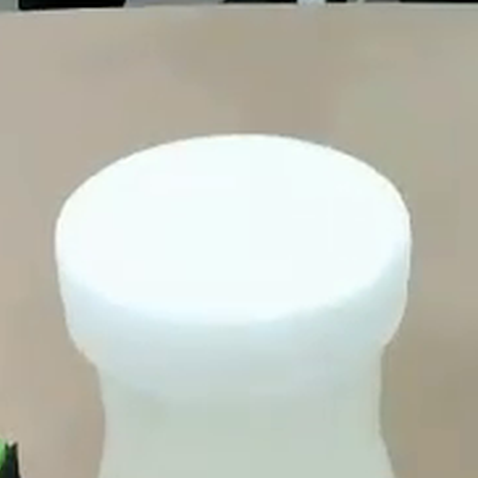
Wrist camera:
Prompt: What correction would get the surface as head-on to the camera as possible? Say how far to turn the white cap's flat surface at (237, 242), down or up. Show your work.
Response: Normal (right, down, forward): [-0.06, -0.83, -0.56]
Result: turn it 56 degrees down

